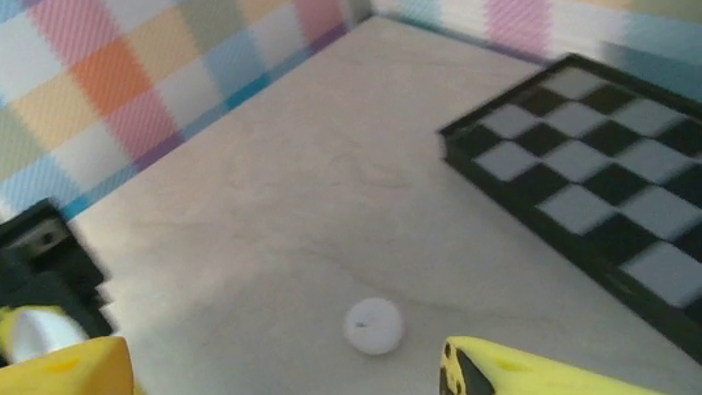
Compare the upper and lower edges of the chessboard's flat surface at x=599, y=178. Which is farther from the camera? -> The upper edge.
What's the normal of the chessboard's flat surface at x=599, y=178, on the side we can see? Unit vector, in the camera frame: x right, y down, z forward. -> [-0.24, -0.66, -0.71]
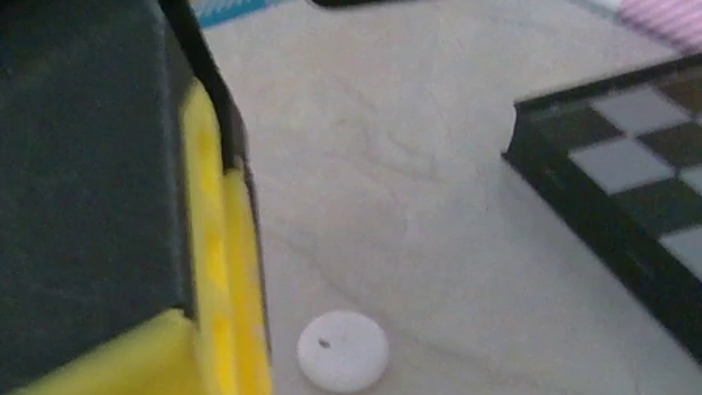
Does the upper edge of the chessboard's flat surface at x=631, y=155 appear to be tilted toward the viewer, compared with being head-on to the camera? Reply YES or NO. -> NO
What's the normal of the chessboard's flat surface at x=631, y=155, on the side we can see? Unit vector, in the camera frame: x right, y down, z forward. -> [0.00, -0.76, -0.65]
